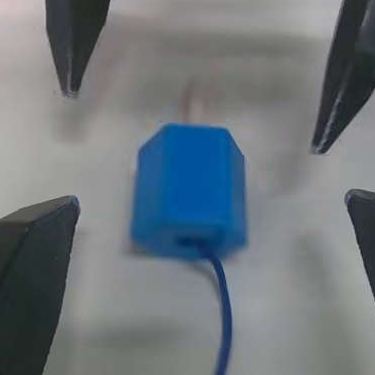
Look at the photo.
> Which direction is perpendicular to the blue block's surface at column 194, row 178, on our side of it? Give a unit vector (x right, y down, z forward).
(0.06, -0.47, -0.88)
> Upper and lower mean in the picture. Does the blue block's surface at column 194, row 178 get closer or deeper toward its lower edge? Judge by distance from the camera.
closer
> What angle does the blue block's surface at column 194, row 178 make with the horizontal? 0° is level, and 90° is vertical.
3°
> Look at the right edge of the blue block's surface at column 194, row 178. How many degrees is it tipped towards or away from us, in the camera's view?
5° away
